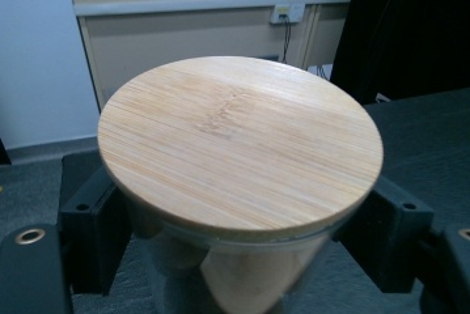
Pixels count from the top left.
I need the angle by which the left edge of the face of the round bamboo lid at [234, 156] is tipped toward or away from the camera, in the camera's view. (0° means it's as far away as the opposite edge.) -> toward by 8°
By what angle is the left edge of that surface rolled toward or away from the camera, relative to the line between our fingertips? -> 0°
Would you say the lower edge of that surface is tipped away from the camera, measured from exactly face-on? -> no
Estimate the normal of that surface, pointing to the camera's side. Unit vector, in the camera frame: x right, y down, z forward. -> x=0.09, y=-0.70, z=-0.70
